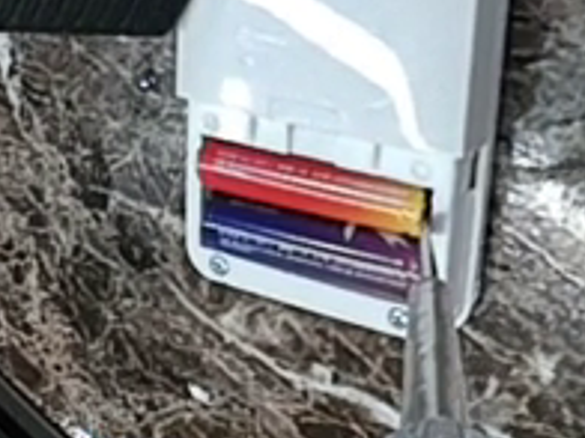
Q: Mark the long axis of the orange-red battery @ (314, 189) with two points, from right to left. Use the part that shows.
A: (430, 213) and (198, 163)
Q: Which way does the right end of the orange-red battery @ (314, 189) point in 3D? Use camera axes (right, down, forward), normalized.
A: (0.87, 0.20, -0.45)
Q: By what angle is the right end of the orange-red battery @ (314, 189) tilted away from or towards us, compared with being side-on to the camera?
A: towards us by 26°
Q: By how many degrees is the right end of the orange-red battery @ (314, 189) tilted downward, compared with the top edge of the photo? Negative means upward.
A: 12
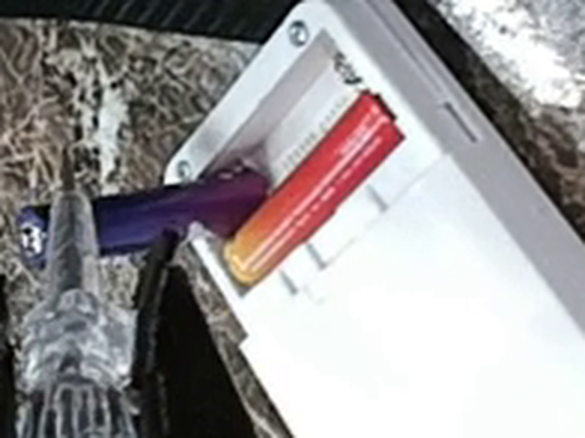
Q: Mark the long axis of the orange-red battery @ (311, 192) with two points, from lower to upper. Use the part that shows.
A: (231, 274) and (388, 109)
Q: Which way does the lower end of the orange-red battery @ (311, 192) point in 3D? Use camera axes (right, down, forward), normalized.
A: (-0.56, 0.59, 0.59)
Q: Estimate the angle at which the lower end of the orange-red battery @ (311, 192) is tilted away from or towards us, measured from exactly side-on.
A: away from us by 35°
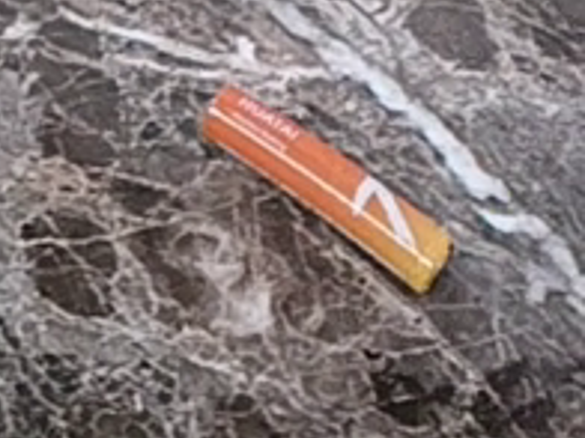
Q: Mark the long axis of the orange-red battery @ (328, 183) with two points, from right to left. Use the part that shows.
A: (443, 267) and (210, 106)
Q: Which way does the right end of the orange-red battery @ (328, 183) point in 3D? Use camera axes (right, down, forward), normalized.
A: (0.83, 0.53, -0.18)
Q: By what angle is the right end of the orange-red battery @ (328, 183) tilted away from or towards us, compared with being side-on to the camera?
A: towards us by 10°
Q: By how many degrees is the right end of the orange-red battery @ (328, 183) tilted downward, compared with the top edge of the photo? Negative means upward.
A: 35
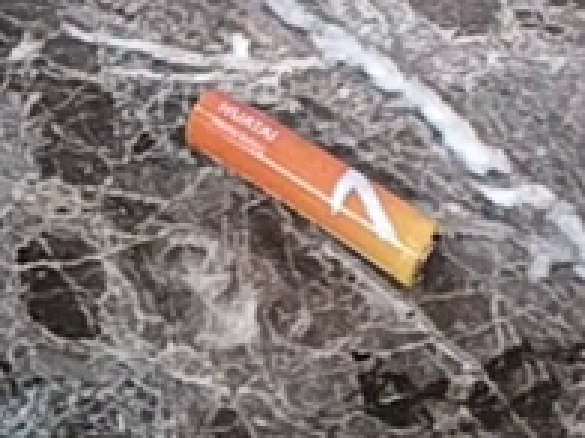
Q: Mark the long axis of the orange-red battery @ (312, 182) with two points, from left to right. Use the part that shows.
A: (193, 112) and (428, 257)
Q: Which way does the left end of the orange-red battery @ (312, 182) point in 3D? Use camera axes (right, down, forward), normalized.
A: (-0.82, -0.49, 0.30)
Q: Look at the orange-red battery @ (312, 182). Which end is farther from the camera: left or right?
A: the left end
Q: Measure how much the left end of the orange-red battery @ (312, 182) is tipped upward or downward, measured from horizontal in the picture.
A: upward by 32°
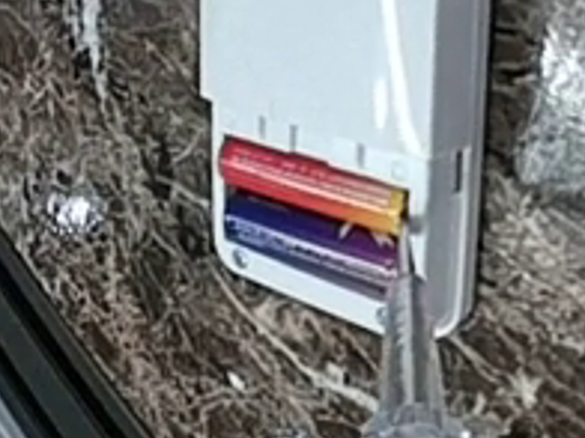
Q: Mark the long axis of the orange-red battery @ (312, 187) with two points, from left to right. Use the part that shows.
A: (218, 158) and (406, 215)
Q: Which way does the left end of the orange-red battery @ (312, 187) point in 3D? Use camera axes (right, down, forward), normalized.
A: (-0.72, -0.24, 0.65)
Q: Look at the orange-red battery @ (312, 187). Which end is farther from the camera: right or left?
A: the left end
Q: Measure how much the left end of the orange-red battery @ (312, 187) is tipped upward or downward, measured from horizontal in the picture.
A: upward by 17°
